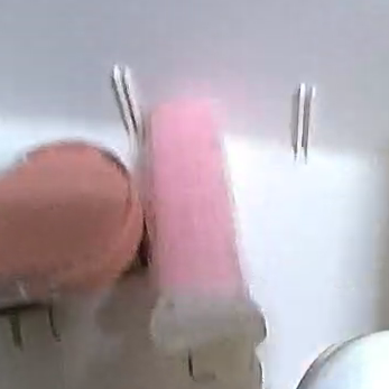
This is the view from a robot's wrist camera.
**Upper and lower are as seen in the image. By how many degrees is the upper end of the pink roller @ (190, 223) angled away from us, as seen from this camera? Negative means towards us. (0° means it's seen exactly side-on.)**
51

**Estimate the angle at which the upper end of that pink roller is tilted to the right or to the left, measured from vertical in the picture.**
Left by 8 degrees

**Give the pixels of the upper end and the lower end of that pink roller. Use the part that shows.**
(174, 98) and (207, 348)

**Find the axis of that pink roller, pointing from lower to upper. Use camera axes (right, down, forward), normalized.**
(-0.09, -0.62, 0.78)

